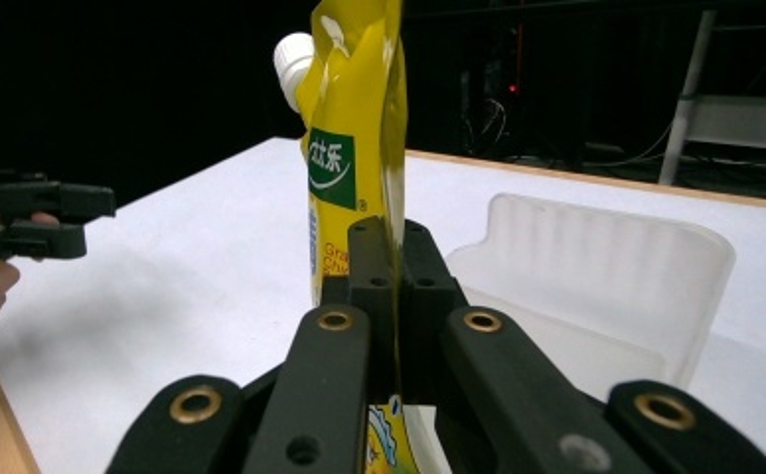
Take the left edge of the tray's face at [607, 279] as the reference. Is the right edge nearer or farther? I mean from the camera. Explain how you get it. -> Normal (right, down, forward): [-0.66, 0.33, -0.68]
Result: nearer
